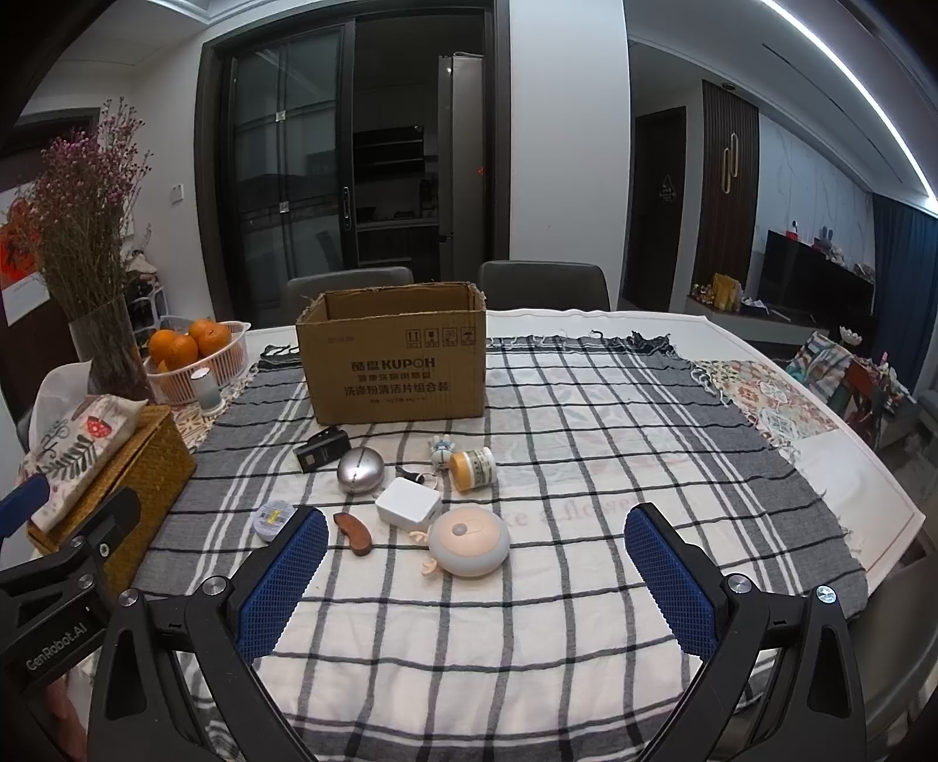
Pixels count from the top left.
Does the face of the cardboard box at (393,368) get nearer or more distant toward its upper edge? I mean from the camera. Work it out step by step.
Normal (right, down, forward): (0.06, 0.51, -0.86)
Result: Nearer
